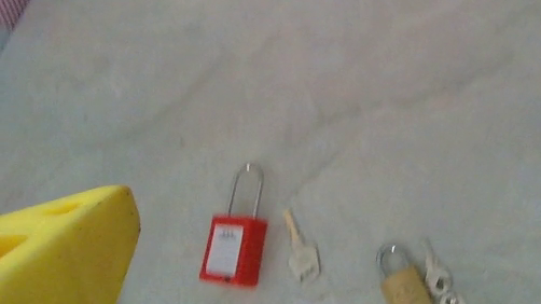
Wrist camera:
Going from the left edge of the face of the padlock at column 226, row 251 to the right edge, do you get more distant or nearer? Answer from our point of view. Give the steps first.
Normal (right, down, forward): x=-0.57, y=-0.29, z=-0.77
Result: Nearer
